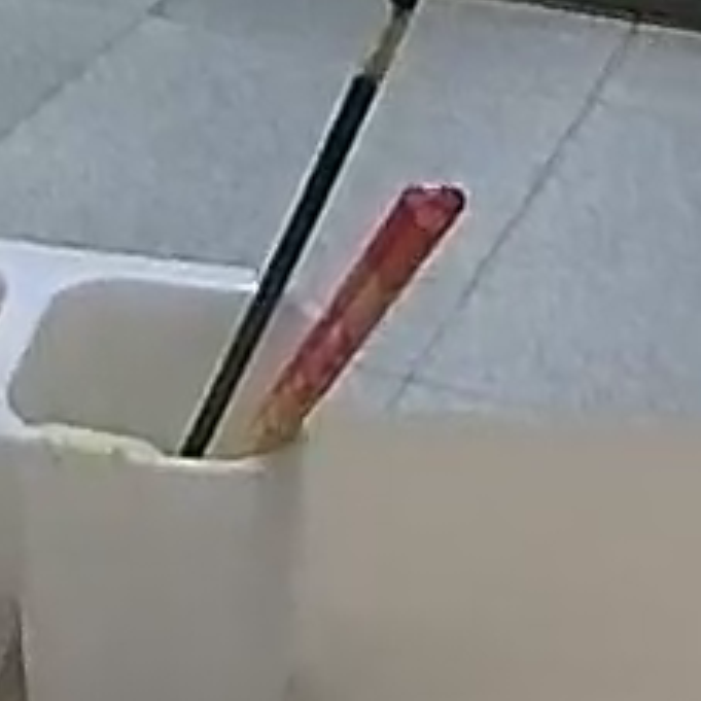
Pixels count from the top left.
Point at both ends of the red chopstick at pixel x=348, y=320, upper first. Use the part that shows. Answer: x=444, y=179 and x=249, y=458
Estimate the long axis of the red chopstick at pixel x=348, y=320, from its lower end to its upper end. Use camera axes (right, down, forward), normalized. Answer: [0.36, -0.51, -0.78]
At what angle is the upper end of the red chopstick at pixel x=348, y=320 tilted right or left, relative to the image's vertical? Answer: Right by 35 deg.
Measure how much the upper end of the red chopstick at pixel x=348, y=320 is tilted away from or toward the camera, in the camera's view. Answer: Toward by 52 deg.
